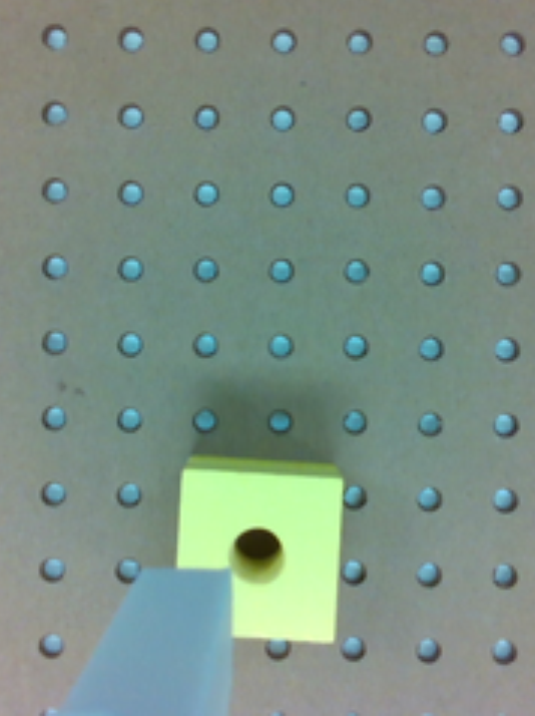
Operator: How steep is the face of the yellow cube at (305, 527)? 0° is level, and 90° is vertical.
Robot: 1 deg.
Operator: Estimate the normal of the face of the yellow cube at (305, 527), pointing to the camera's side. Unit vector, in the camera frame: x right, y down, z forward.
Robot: (-0.02, 0.02, -1.00)
